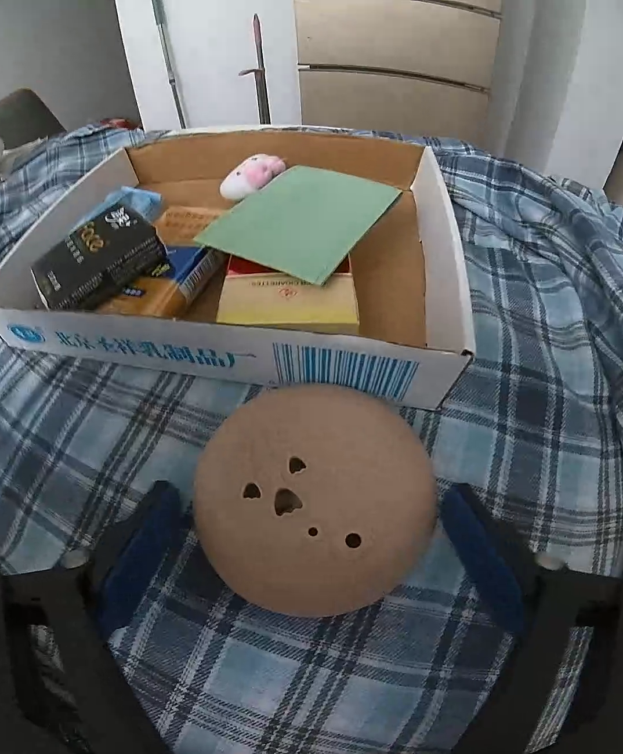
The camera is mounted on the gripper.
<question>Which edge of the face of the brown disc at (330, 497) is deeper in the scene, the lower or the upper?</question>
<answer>upper</answer>
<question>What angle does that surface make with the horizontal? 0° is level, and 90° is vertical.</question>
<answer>1°</answer>
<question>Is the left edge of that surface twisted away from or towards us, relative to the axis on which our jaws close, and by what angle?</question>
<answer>2° away</answer>
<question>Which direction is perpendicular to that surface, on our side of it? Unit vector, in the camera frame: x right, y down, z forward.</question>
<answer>(-0.03, -0.53, -0.85)</answer>
